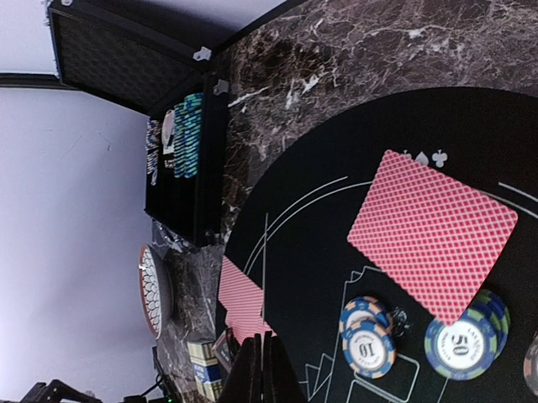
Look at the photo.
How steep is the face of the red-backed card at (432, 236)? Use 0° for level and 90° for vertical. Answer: 8 degrees.
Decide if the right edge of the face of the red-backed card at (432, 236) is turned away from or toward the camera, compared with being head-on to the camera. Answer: Toward.
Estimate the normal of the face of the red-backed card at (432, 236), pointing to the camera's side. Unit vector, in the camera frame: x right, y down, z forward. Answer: x=-0.83, y=-0.15, z=-0.54
